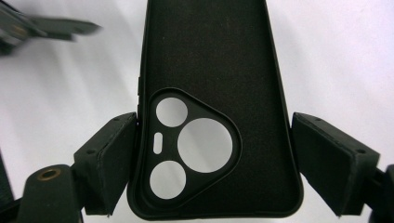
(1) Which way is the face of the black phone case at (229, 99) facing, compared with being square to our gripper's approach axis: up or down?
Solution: up
